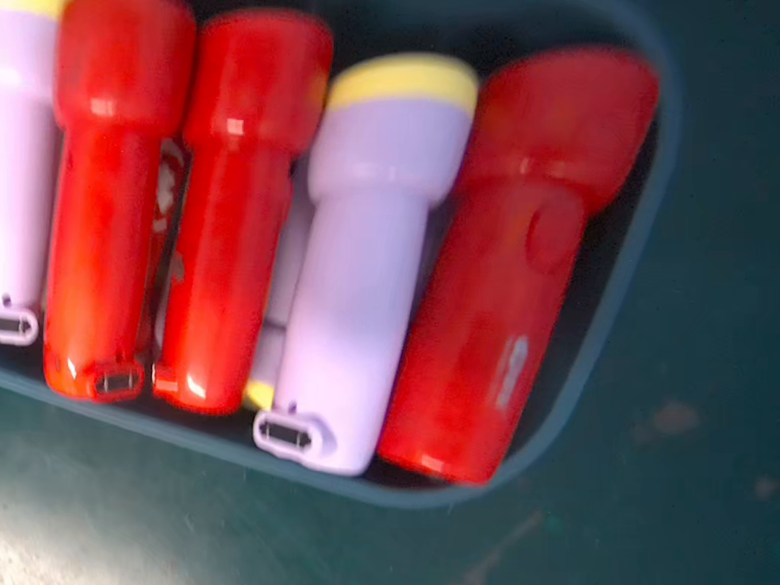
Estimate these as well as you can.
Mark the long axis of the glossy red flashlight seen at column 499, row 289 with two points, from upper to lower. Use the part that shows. column 583, row 47 and column 433, row 476
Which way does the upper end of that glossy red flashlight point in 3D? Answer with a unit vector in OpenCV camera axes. [0.23, -0.95, 0.20]
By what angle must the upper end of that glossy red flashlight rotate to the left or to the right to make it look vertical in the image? Turn it 19° to the left
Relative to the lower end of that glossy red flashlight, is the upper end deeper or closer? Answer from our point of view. Deeper
